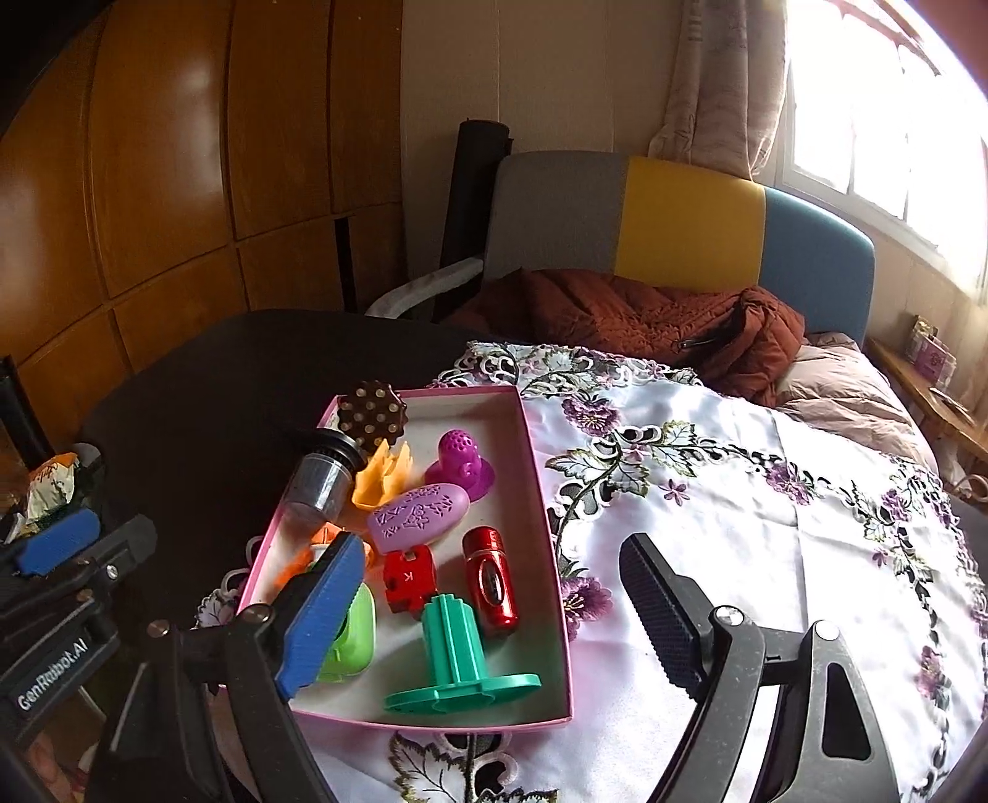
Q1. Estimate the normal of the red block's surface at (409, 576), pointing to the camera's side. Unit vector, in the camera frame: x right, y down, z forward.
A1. (-0.02, -0.86, -0.51)

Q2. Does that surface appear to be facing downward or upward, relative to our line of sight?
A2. upward

